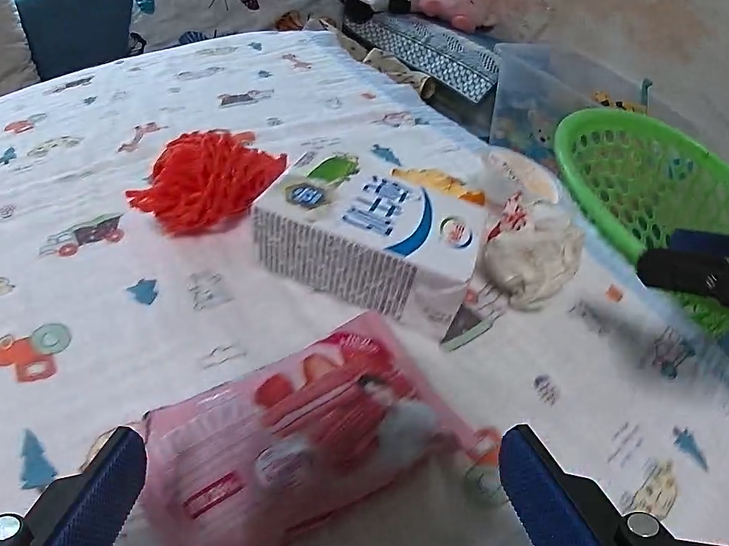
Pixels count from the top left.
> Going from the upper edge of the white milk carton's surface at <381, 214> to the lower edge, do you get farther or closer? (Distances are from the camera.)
Closer.
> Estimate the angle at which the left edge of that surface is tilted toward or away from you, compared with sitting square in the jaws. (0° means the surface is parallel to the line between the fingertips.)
4° toward.
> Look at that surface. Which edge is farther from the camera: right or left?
Right.
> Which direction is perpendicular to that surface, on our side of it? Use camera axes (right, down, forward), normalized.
(0.16, -0.70, -0.70)
